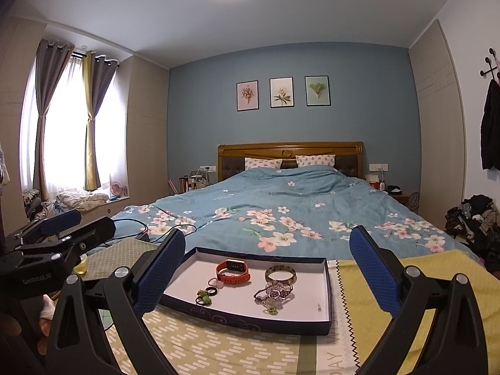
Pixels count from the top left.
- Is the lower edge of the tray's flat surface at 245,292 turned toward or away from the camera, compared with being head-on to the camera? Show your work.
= Normal (right, down, forward): [-0.03, -0.98, -0.18]
Result: toward
